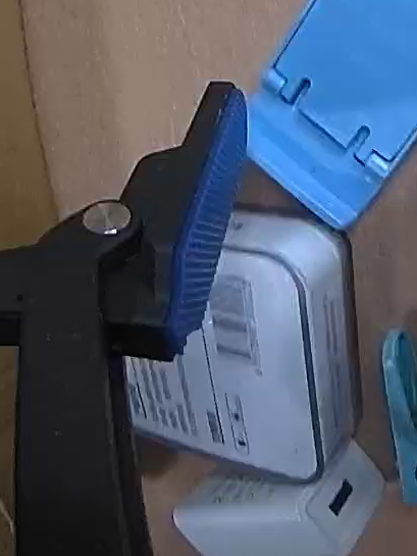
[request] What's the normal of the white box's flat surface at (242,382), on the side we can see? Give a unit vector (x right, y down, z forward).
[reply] [-0.55, 0.41, -0.73]
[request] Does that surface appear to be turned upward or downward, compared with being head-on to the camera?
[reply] Down.
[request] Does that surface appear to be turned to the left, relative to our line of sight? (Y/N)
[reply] Y
